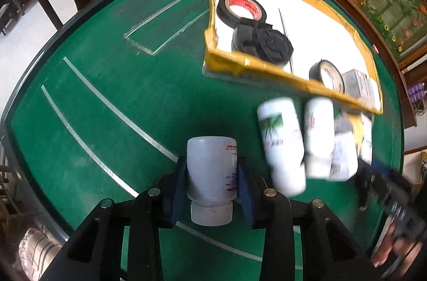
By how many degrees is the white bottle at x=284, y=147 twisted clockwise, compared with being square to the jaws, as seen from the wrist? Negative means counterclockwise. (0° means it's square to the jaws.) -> -12
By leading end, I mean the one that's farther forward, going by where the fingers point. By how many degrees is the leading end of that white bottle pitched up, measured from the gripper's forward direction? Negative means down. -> 66
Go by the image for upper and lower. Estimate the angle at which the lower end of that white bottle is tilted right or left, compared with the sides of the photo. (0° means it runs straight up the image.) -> right by 10 degrees
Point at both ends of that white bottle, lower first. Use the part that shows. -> x=290, y=196 and x=273, y=99
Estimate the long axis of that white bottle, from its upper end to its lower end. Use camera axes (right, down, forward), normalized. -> (0.19, 0.98, -0.01)
